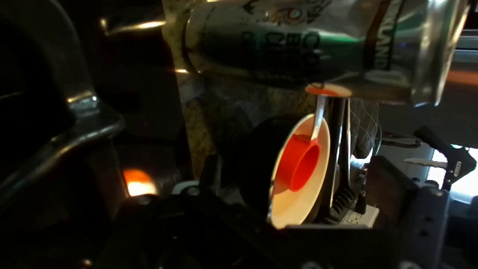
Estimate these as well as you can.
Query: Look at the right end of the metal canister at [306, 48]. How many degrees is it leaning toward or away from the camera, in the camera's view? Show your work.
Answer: Ends: right [452, 62]; left [184, 37]
Axis, left to right (right, down, forward): x=0.76, y=0.27, z=-0.59
Result: 33° toward the camera
